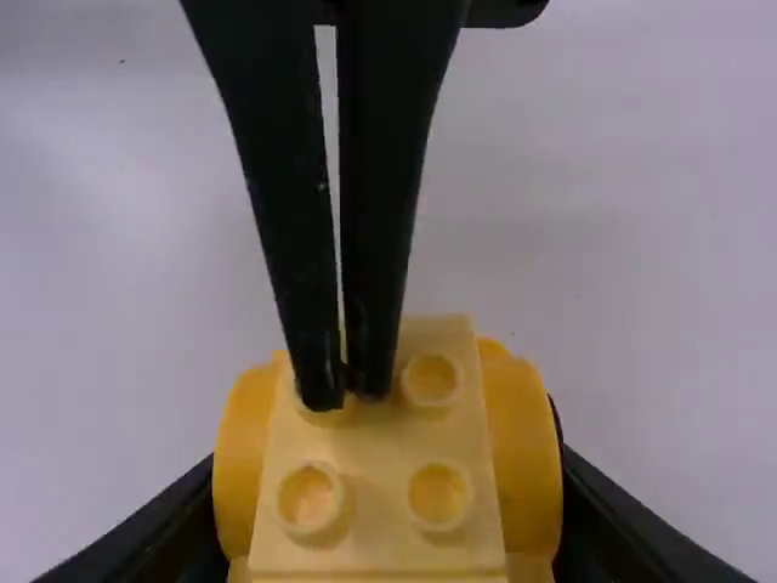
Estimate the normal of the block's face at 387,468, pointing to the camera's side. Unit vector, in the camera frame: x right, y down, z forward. x=-0.09, y=-0.52, z=-0.85
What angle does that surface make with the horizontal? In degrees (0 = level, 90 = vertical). 8°.
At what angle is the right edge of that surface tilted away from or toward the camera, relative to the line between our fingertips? Toward the camera by 4°.
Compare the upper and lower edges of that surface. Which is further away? The upper edge.
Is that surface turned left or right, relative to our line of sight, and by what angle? Left by 5°.
